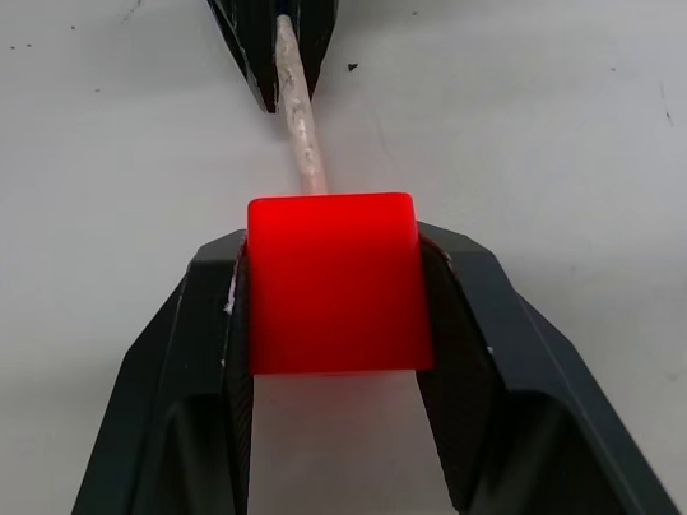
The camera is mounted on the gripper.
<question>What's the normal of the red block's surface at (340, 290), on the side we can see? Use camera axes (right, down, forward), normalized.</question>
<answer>x=0.05, y=-0.22, z=-0.98</answer>
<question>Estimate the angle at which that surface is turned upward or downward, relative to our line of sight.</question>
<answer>9° upward</answer>
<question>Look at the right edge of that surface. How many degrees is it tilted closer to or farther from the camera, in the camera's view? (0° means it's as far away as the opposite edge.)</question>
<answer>3° farther from the camera</answer>
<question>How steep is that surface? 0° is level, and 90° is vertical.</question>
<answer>1°</answer>
